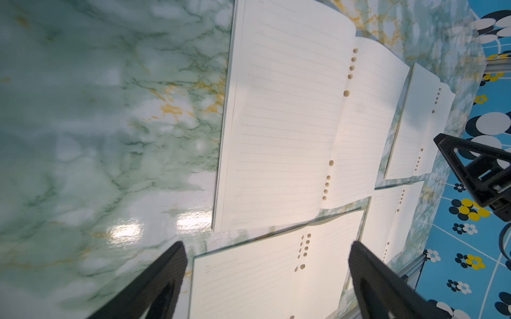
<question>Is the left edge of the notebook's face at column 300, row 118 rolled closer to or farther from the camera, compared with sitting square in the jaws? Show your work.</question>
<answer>Normal (right, down, forward): x=0.49, y=0.26, z=-0.83
Line between the fingertips: x=1.00, y=0.00, z=-0.04
Result: Closer.</answer>
